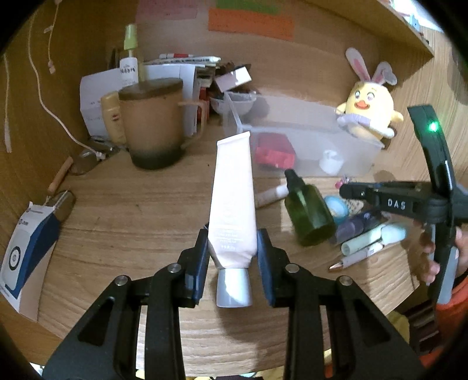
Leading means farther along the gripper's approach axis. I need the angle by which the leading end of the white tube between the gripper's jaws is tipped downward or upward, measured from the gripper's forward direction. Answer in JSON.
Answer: {"direction": "up", "degrees": 36}
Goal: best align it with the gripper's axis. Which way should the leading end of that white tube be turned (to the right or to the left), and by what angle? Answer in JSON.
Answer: {"turn": "none", "degrees": 0}
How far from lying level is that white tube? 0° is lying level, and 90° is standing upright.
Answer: 8 degrees
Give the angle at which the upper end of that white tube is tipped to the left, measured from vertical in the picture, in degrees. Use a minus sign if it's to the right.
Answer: -1
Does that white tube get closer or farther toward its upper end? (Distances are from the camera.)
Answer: farther
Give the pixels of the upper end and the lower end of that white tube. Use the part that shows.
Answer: (233, 131) and (231, 307)
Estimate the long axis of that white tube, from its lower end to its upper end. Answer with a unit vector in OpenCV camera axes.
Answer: (0.00, -0.79, 0.62)
